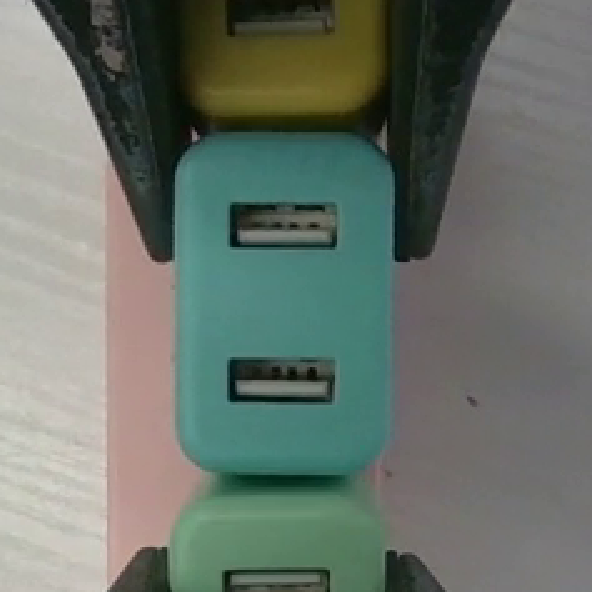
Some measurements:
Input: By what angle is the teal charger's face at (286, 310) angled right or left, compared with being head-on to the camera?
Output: 1 degree right.
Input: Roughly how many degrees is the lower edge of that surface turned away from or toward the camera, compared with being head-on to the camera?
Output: 4 degrees toward the camera.
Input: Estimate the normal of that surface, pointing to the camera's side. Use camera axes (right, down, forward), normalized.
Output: [0.02, -0.08, -1.00]
